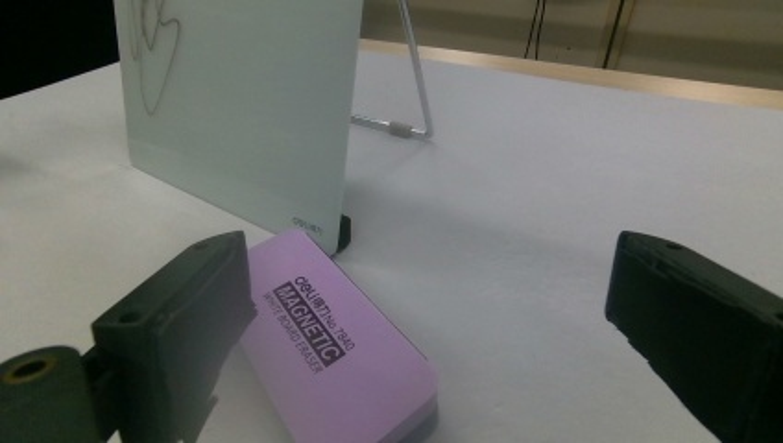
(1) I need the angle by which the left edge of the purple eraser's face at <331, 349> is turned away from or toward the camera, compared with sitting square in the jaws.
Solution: 4° away from the camera
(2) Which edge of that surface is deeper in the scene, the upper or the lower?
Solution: The upper edge
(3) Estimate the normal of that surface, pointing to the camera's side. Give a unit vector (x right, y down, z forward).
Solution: x=-0.07, y=-0.75, z=-0.66
